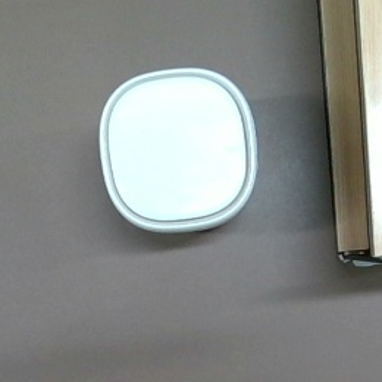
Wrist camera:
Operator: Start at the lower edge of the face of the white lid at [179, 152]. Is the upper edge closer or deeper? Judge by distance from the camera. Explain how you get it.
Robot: Normal (right, down, forward): [-0.08, -0.10, -0.99]
Result: deeper
